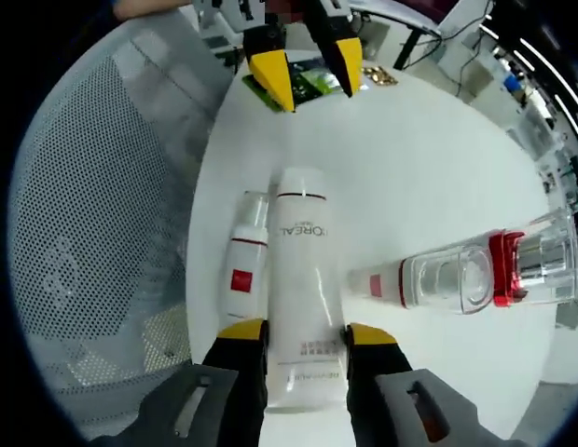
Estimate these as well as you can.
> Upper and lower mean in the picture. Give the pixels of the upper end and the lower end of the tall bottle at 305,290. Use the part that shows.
303,167 and 308,411
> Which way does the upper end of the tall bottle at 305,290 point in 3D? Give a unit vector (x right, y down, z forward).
[0.03, -0.85, 0.53]
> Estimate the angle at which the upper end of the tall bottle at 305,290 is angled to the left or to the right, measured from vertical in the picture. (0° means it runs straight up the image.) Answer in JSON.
{"direction": "left", "degrees": 1}
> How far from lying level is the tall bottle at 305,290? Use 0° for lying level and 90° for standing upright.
16 degrees
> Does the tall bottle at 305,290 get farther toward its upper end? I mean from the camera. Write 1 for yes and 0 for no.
1
